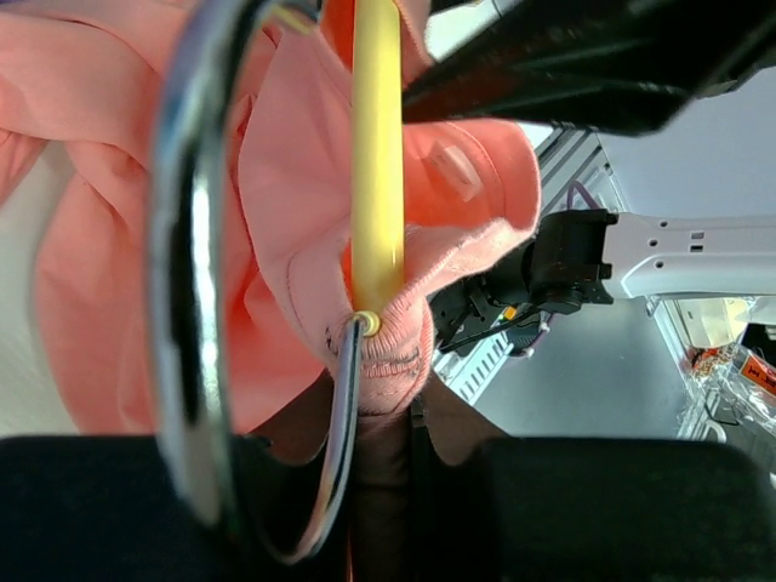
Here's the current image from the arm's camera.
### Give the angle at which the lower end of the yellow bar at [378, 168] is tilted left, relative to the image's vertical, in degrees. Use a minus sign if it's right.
0

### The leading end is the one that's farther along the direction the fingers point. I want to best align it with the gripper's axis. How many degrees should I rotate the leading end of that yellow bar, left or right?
Turn it right by 1 degree.

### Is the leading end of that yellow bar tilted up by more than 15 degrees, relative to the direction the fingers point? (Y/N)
Y

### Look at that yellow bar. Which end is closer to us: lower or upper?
The lower end.

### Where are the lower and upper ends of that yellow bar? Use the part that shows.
[377, 313] and [378, 0]

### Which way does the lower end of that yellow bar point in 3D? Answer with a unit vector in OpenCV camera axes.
[0.00, 0.98, -0.19]

